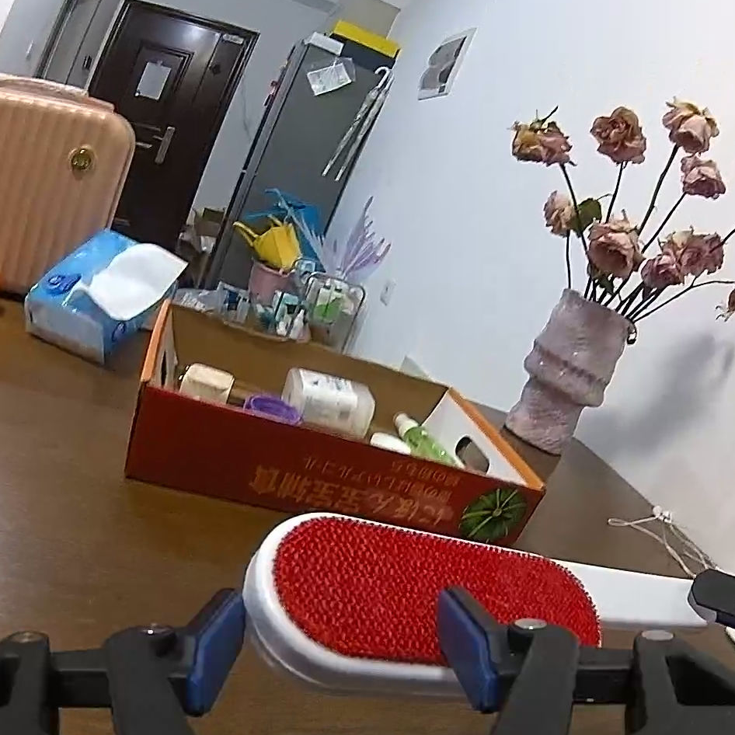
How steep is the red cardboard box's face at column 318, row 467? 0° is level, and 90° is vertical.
88 deg

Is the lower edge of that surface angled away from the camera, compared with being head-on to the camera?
yes

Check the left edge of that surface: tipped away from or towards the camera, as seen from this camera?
towards the camera

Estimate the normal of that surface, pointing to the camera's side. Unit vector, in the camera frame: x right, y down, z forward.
x=0.24, y=0.38, z=-0.89

